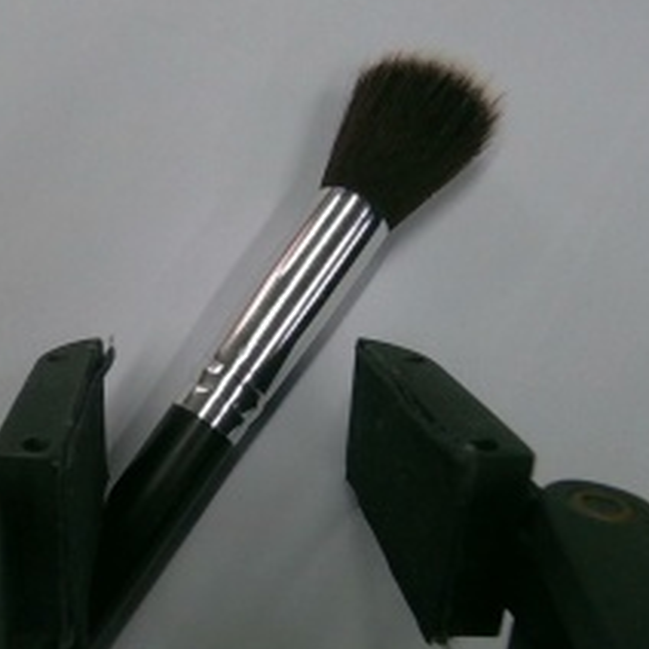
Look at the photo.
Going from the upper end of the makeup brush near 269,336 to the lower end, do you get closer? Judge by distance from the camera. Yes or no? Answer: Yes
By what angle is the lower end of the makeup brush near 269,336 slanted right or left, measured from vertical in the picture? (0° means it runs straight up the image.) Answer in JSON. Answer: {"direction": "left", "degrees": 35}
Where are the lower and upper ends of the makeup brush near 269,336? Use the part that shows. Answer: 97,577 and 458,68
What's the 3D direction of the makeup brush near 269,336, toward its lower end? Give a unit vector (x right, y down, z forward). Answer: [-0.53, 0.78, -0.33]
